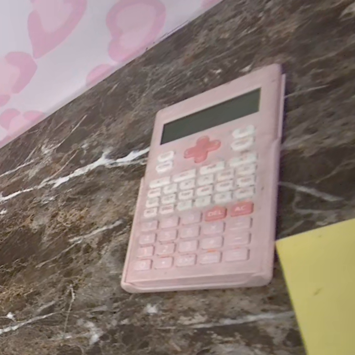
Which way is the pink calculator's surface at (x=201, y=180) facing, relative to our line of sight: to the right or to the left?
to the left
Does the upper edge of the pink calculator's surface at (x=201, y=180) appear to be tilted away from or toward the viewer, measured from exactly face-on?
away from the viewer
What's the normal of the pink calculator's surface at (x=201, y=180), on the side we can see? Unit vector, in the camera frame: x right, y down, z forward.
[-0.31, -0.64, -0.70]
